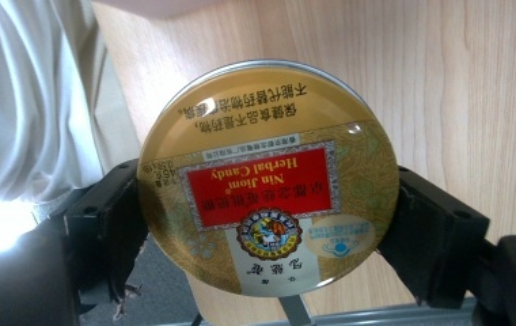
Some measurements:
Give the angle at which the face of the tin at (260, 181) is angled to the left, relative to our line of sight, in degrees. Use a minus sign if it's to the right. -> -1
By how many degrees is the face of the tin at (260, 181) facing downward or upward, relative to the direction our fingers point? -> 2 degrees down
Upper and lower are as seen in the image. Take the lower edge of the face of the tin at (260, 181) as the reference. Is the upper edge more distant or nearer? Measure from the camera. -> nearer
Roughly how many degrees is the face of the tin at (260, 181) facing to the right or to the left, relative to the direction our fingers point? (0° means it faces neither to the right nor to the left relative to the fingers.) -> 5 degrees left
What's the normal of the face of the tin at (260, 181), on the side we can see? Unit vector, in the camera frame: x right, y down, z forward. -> x=0.02, y=0.34, z=-0.94
